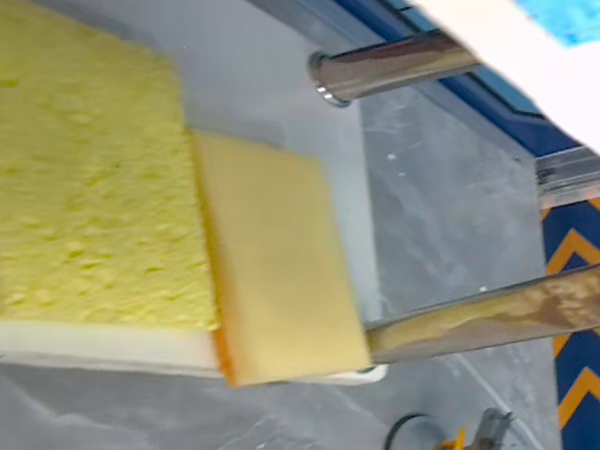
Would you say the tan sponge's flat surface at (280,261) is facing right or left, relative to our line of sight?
Right
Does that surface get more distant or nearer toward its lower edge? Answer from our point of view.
Nearer
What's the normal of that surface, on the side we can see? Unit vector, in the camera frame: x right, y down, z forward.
x=0.66, y=-0.23, z=-0.71
